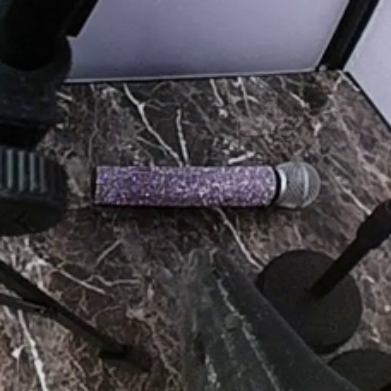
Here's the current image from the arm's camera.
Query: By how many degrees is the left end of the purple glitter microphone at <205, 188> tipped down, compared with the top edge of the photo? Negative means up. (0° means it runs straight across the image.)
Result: 0
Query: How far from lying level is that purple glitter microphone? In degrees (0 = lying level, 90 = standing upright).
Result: 3 degrees
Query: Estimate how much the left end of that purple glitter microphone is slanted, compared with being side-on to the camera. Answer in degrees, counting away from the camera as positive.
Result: -22
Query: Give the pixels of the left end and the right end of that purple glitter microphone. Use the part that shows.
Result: <92, 185> and <319, 185>
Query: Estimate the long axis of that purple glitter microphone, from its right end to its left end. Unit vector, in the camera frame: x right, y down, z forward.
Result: [-0.94, -0.02, -0.35]
